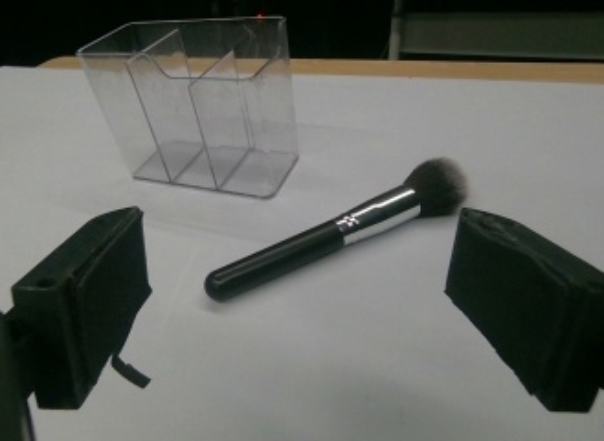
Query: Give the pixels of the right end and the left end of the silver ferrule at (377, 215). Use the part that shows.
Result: (417, 197) and (339, 232)
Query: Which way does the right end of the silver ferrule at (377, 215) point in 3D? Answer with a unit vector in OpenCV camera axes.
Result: x=0.88, y=-0.39, z=0.28
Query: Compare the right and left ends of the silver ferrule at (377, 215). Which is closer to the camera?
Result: the left end
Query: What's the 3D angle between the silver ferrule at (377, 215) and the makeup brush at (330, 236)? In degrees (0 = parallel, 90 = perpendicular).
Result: 1 degree
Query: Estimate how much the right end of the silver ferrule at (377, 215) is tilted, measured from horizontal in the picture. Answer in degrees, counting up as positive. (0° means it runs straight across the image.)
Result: 24
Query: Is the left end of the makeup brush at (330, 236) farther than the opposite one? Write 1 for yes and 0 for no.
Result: 0
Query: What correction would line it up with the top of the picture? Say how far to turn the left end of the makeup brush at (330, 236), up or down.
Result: turn it up by 24 degrees
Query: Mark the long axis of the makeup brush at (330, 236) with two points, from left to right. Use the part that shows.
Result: (206, 291) and (464, 177)
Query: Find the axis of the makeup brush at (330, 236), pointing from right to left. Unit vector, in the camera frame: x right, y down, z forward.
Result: x=-0.89, y=0.38, z=-0.27
